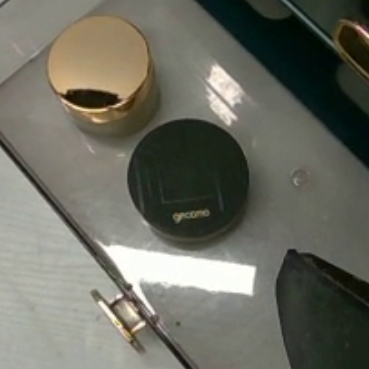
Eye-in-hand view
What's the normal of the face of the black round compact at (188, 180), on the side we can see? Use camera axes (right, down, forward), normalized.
(0.00, -0.25, -0.97)
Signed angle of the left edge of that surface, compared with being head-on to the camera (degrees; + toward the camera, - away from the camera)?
0
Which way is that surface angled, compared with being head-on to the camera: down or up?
up
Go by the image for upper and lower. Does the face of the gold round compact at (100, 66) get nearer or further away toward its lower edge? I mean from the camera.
nearer
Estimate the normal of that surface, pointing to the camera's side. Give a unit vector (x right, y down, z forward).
(0.00, -0.22, -0.97)
